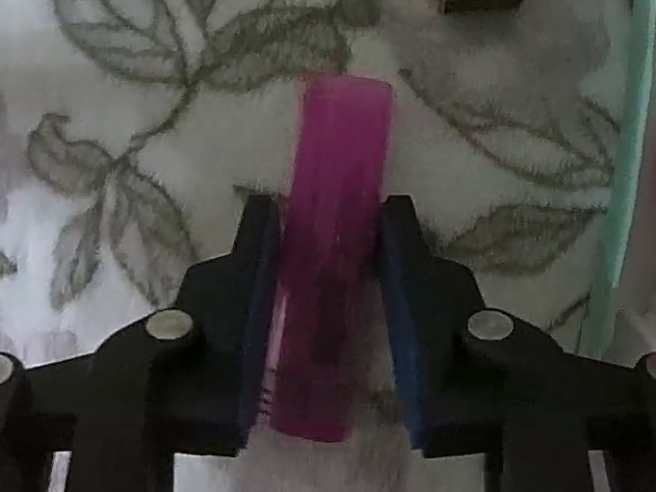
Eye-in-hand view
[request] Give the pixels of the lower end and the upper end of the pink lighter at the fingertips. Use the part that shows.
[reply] (306, 441) and (347, 74)
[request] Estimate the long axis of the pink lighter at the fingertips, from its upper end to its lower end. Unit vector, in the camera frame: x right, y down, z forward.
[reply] x=-0.10, y=0.98, z=0.18
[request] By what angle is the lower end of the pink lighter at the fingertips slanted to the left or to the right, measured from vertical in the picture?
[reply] 6° left
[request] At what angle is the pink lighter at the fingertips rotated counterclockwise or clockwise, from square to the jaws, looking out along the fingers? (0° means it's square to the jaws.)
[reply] 6° CW
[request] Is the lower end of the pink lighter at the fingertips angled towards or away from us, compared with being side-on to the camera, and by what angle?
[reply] 13° away
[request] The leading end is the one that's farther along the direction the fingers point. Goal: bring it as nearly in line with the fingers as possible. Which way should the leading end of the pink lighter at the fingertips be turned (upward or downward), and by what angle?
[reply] Turn it 67° down
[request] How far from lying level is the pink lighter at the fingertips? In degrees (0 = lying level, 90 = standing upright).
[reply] 7°
